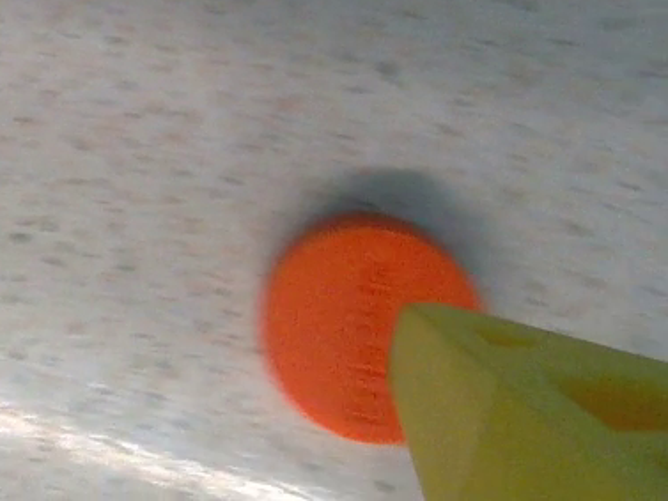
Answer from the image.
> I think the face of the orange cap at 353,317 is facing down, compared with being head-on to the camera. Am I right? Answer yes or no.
yes
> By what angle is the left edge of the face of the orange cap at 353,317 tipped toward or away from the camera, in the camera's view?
3 degrees toward
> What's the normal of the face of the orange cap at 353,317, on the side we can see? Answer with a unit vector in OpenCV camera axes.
(0.03, 0.18, -0.98)
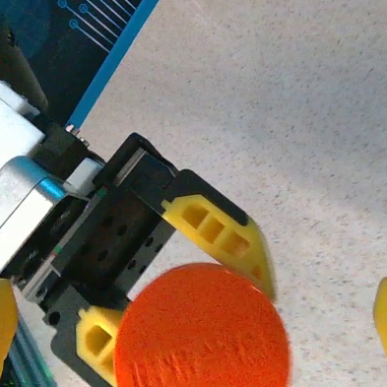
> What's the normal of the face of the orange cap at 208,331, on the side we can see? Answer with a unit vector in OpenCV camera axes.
(-0.02, -0.18, -0.98)
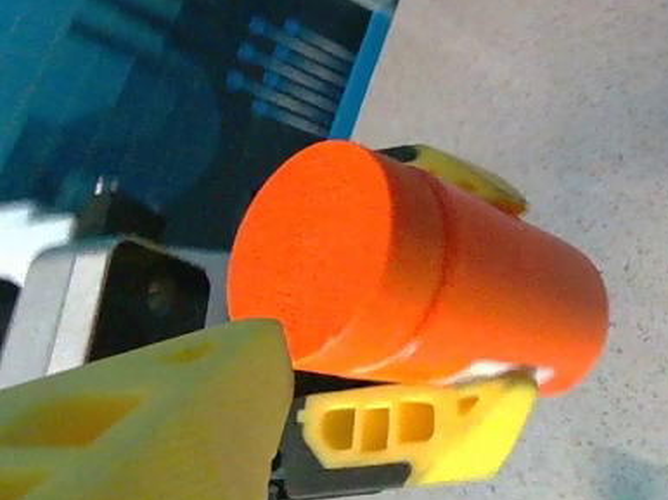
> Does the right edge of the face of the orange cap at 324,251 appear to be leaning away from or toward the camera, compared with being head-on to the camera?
toward
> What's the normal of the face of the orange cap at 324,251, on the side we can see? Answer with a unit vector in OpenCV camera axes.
(-0.65, -0.23, -0.72)
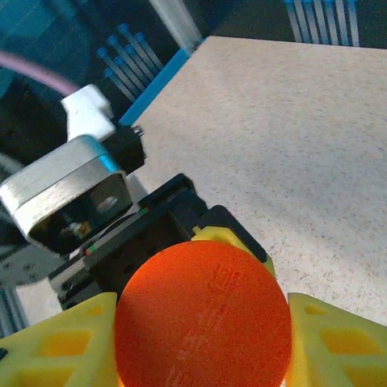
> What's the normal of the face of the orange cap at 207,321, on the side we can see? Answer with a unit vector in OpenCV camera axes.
(-0.01, -0.46, -0.89)
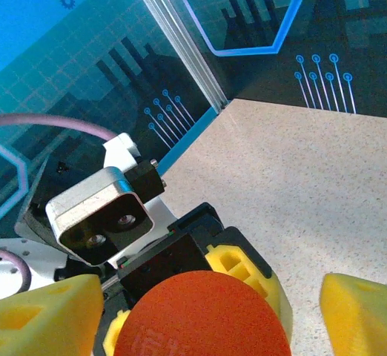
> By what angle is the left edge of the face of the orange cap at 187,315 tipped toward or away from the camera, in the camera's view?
7 degrees away
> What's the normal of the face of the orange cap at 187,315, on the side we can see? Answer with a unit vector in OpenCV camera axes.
(-0.10, -0.63, -0.77)
